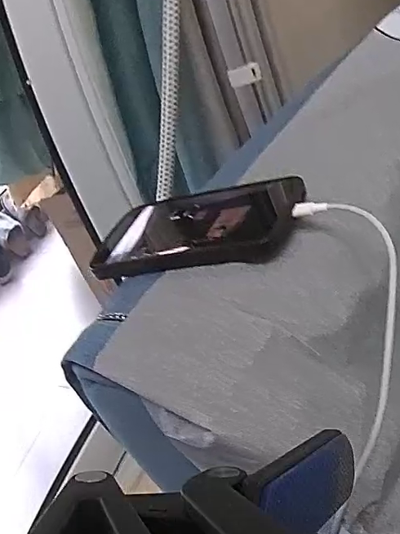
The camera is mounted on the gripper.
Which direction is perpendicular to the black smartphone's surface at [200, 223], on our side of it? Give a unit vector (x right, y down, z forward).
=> (-0.42, -0.76, -0.50)
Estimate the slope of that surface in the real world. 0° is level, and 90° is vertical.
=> 1 deg
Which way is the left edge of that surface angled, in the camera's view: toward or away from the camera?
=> away
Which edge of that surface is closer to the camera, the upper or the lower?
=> lower
